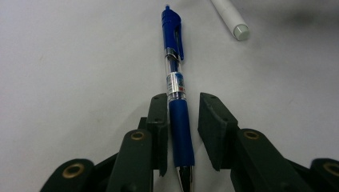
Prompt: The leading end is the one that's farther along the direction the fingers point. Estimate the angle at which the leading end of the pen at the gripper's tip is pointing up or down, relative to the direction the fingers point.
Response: 44° up

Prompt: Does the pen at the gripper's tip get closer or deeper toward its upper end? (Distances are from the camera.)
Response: deeper

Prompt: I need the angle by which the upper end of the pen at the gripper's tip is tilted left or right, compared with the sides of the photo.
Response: 5° left

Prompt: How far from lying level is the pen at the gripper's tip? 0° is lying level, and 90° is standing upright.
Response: 0°

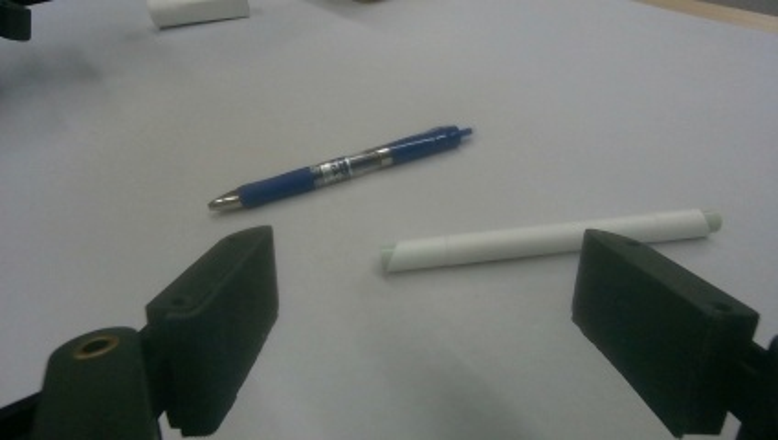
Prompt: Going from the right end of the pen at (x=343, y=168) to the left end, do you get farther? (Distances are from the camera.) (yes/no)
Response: no

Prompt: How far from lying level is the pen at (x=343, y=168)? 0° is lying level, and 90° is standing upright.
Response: 1°

